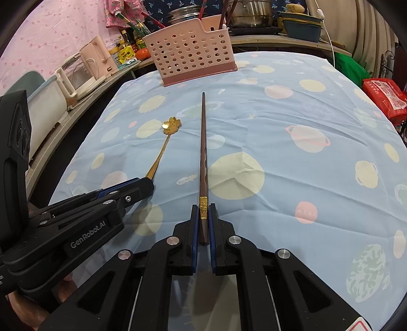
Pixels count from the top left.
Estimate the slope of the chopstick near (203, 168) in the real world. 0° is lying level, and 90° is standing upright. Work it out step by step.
Ends: upper (203, 92); lower (203, 245)
Axis, lower to upper (right, down, forward): x=0.00, y=-0.76, z=0.64
Up: x=-0.26, y=-0.60, z=-0.75
Result: 1 degree
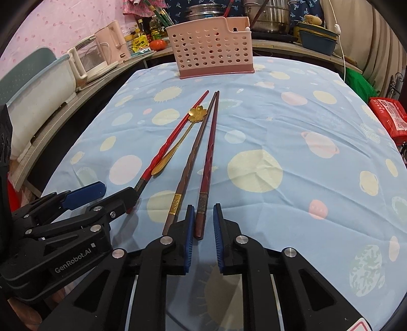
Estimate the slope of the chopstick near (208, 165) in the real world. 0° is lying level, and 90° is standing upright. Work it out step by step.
Ends: upper (218, 90); lower (197, 239)
Axis, lower to upper (right, down, forward): x=0.12, y=-0.77, z=0.62
Up: x=-0.18, y=-0.62, z=-0.76
Result: 1 degree
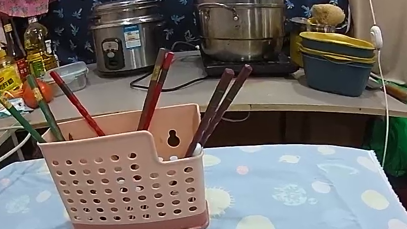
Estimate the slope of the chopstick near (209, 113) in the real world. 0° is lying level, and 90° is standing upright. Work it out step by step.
Ends: lower (186, 158); upper (231, 69)
Axis, upper to lower (right, down, forward): x=-0.33, y=0.70, z=0.63
Up: x=-0.07, y=-0.92, z=-0.38
Result: 59 degrees
